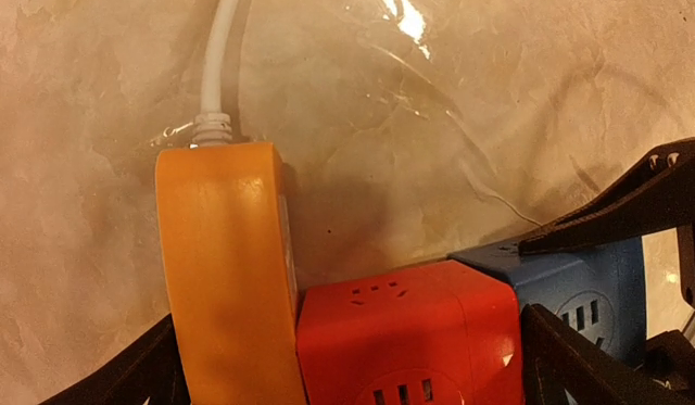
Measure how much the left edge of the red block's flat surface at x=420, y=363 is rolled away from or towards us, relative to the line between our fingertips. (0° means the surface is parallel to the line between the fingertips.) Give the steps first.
Normal (right, down, forward): x=0.03, y=-0.09, z=-1.00
Line between the fingertips: x=1.00, y=-0.02, z=-0.01
Result: Towards by 2°

